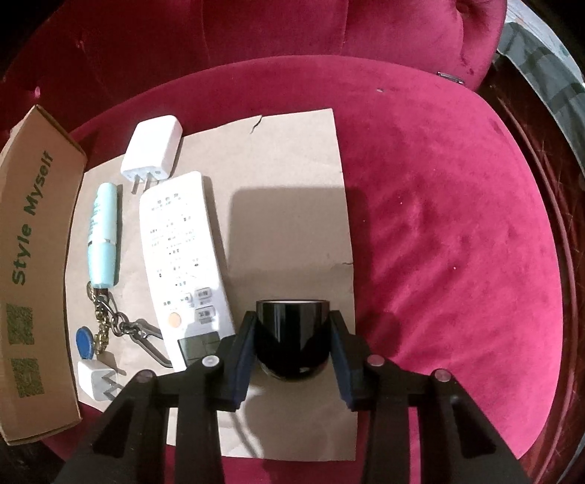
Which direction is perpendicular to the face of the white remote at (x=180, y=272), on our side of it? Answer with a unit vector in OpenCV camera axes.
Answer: [-0.02, -0.18, -0.98]
